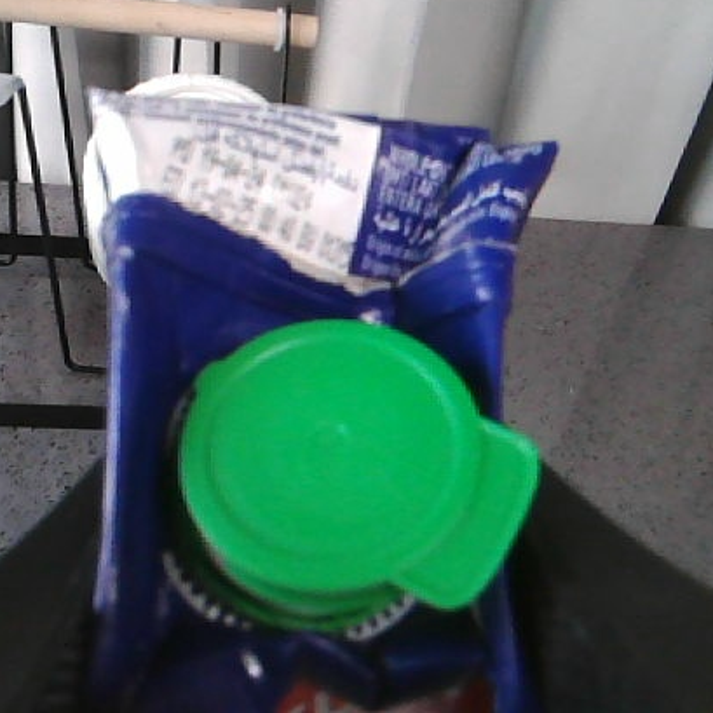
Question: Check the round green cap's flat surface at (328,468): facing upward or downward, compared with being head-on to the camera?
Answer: up

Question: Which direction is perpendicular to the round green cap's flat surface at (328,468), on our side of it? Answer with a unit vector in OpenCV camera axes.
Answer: [0.02, -0.27, -0.96]

